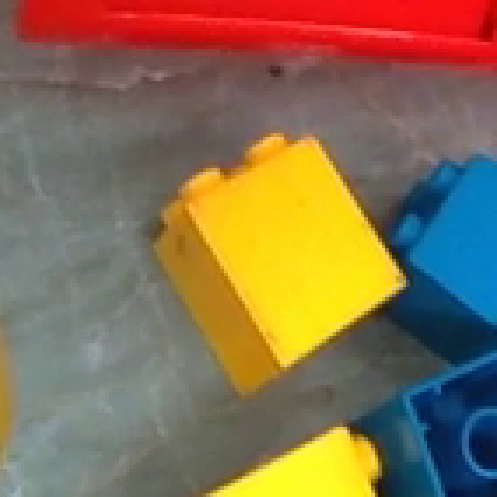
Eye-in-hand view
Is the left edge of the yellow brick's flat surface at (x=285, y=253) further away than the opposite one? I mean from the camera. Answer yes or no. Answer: No.
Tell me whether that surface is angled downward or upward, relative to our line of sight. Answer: Upward.
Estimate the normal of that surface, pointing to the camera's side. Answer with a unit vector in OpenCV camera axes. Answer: (0.25, -0.27, -0.93)
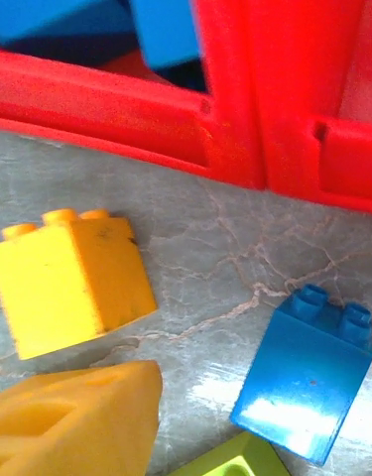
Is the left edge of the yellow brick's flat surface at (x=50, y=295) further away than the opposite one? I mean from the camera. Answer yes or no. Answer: Yes.
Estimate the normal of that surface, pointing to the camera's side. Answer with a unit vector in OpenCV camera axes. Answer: (-0.46, 0.06, -0.89)
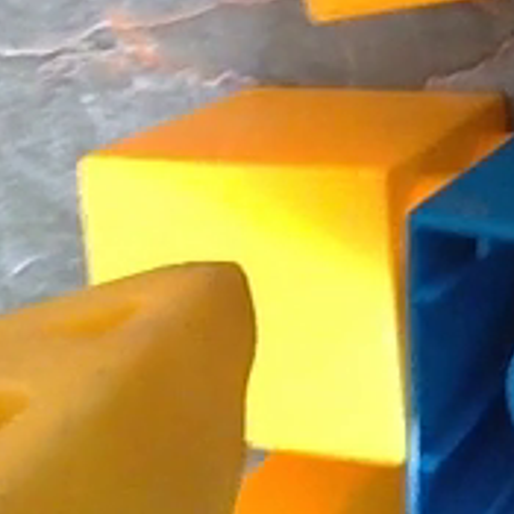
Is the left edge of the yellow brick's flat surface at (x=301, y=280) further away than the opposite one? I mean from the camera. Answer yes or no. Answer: Yes.
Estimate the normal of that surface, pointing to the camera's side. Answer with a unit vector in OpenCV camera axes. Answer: (-0.56, 0.35, -0.75)
